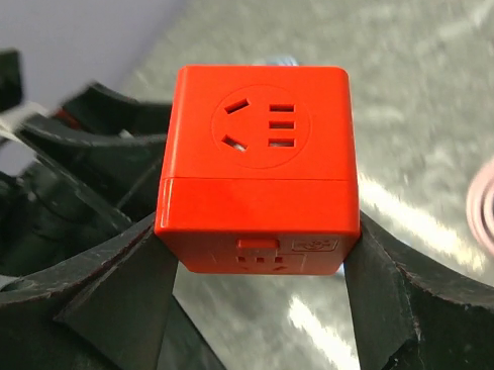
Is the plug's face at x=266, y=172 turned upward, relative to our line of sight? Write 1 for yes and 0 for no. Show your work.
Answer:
Normal (right, down, forward): (-0.05, -0.37, -0.93)
Result: 1
